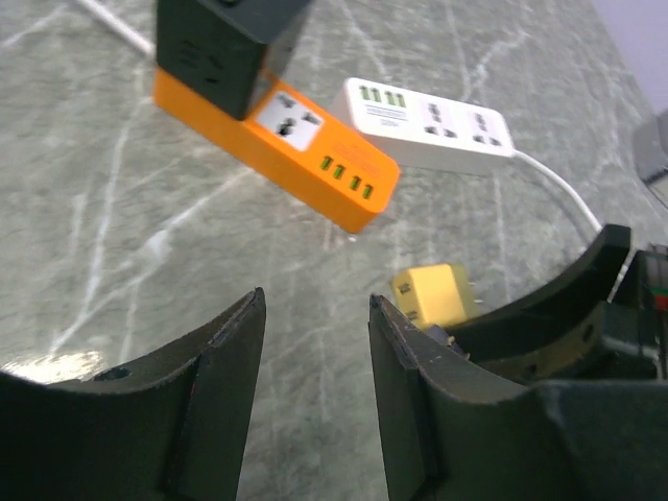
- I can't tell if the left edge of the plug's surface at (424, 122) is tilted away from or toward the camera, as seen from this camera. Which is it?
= toward the camera
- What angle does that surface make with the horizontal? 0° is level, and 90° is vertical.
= 1 degree
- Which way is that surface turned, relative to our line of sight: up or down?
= up
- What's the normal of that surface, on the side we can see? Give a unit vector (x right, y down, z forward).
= x=0.43, y=-0.36, z=-0.83
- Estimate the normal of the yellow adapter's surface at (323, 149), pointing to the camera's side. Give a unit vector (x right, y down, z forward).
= x=0.43, y=-0.36, z=-0.83
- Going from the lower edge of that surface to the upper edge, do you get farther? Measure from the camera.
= yes
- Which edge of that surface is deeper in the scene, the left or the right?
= the right edge
